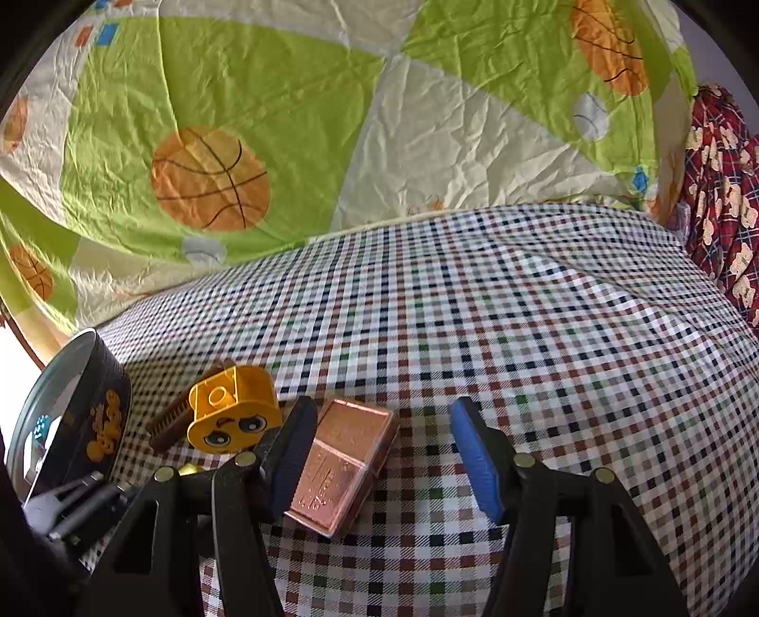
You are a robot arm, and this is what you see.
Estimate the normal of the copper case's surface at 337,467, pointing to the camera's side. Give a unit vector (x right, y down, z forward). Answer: [-0.21, -0.78, -0.59]
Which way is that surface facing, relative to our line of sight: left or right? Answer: left
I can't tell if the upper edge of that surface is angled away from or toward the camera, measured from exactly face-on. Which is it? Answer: away
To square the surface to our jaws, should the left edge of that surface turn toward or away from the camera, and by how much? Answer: turn it 12° toward the camera
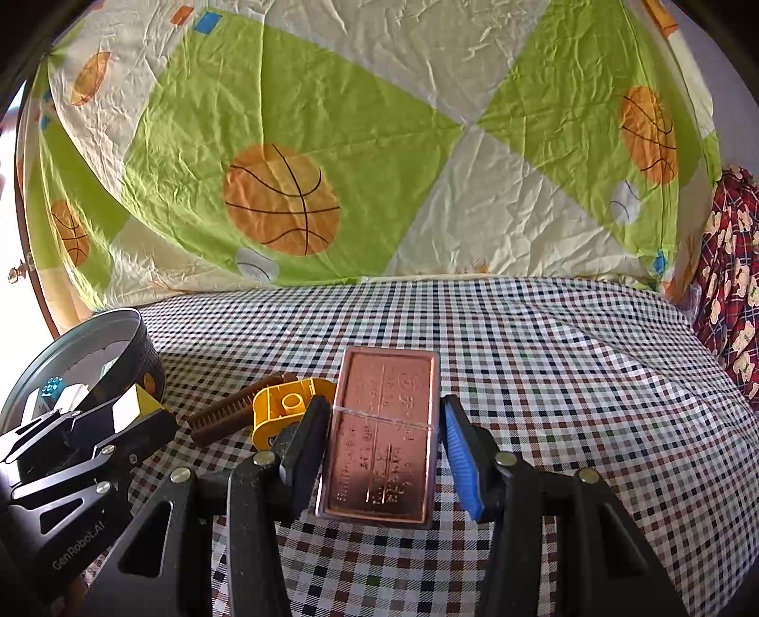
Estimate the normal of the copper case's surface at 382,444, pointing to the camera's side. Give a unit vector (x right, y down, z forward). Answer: [-0.05, -0.65, -0.76]
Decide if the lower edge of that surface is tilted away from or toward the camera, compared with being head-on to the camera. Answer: toward
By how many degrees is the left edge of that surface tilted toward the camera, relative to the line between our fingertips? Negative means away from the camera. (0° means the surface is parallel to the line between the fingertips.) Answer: -2
